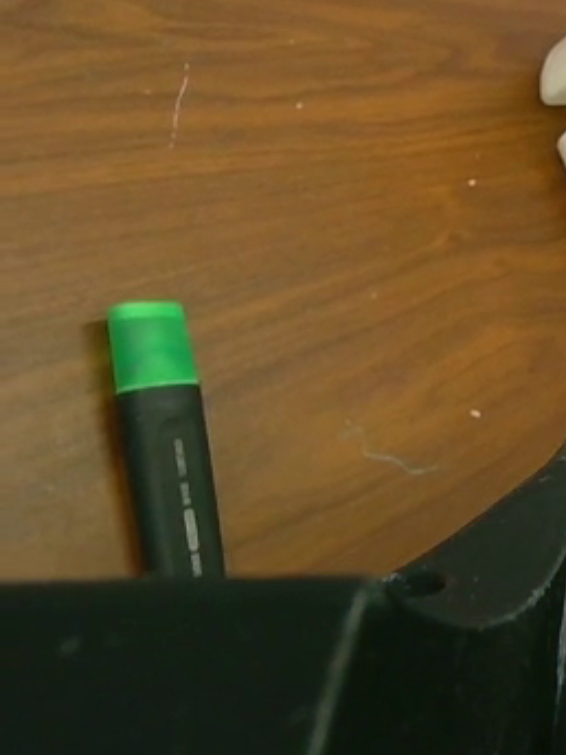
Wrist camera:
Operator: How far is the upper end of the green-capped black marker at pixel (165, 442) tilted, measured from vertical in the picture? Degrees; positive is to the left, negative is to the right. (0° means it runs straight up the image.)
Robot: 10
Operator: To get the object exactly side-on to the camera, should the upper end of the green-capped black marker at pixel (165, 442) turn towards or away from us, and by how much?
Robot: Turn it 7 degrees towards us
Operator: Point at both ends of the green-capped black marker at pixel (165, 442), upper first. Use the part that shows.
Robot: (141, 301) and (190, 585)
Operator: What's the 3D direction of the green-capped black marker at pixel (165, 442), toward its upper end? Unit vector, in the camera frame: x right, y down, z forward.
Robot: [-0.20, -0.97, 0.17]
